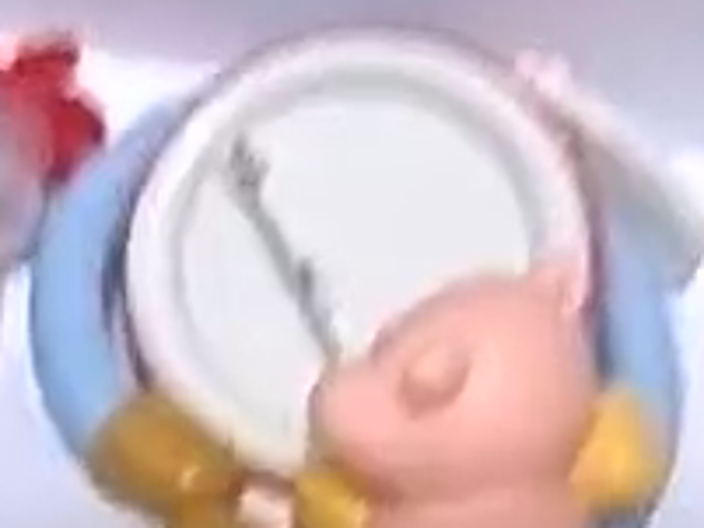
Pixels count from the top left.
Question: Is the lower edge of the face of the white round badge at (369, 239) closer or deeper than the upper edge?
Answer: closer

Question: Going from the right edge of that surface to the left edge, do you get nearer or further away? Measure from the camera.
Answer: further away

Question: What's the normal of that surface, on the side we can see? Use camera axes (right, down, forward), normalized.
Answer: [-0.18, -0.34, -0.92]

